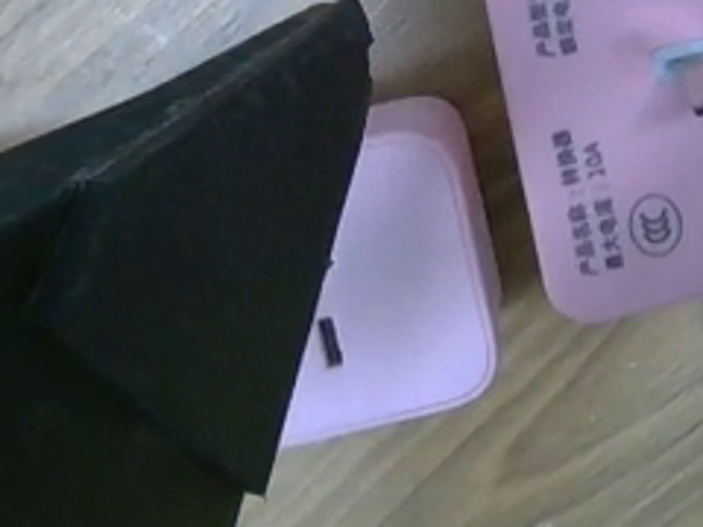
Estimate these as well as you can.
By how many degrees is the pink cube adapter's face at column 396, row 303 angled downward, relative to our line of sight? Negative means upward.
25
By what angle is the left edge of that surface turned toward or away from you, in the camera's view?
8° away from me
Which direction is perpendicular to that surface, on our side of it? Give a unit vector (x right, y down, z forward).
[-0.16, 0.38, -0.91]
